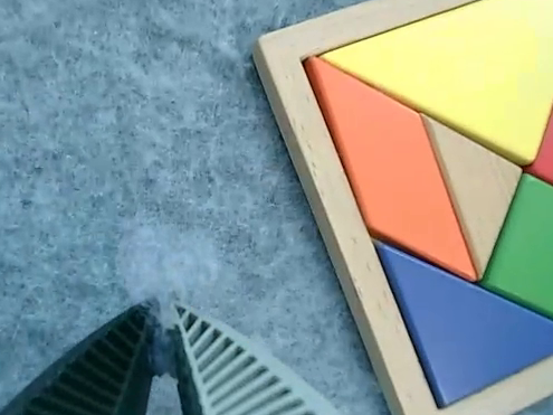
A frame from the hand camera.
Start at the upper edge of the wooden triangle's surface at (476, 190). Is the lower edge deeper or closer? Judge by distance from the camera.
Closer.
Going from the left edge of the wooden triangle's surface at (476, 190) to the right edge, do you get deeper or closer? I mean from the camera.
Deeper.
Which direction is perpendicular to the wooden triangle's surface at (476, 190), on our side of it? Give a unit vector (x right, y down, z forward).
x=0.28, y=-0.12, z=-0.95
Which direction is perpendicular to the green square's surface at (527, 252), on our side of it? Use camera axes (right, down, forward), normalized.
x=0.27, y=-0.10, z=-0.96
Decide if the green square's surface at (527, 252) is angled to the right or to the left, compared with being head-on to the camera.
Right.
